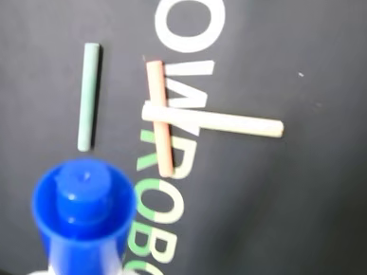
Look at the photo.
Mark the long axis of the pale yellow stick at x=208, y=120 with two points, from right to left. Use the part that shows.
x=283, y=130 and x=142, y=111
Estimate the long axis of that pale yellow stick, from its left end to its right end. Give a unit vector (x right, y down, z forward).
[0.99, 0.15, -0.07]
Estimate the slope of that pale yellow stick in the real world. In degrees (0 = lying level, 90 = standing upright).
1°
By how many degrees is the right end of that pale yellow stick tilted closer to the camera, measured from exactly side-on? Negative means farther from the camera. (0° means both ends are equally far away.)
1
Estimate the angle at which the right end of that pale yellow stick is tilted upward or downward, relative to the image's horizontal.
7° down
